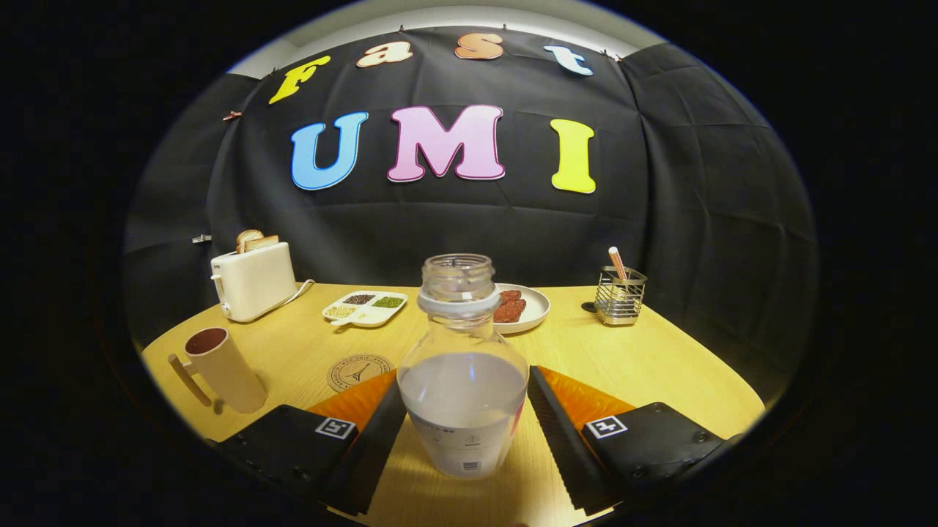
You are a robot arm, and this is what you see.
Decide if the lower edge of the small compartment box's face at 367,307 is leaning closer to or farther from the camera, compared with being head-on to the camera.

closer

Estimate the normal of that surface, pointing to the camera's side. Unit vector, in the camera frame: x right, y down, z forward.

x=0.01, y=-0.97, z=-0.24

